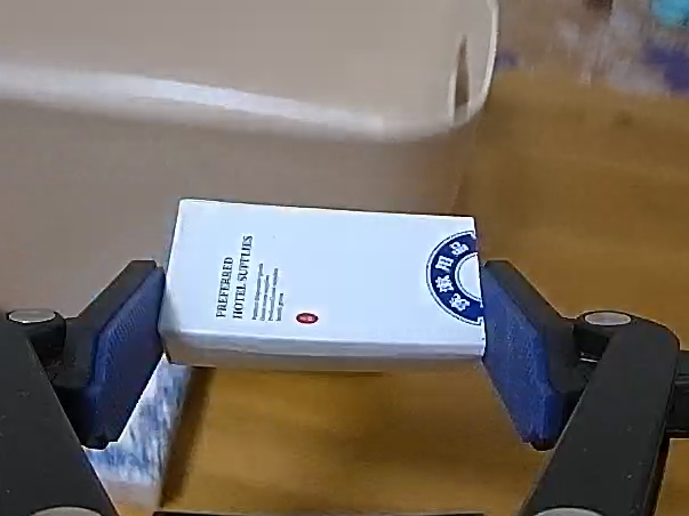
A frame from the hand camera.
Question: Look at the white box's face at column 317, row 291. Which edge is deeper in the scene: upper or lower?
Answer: Upper.

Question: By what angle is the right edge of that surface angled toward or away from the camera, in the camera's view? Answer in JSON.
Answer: {"direction": "away", "degrees": 6}

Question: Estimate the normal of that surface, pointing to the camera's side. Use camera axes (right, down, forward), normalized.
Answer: x=0.11, y=-0.54, z=-0.84

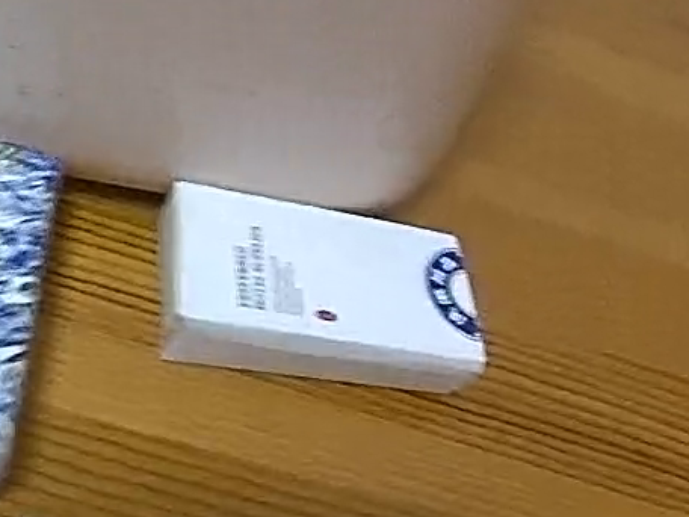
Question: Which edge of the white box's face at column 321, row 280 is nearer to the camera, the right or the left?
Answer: Left.

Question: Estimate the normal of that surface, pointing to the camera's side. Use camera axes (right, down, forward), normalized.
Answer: x=0.37, y=-0.61, z=-0.70

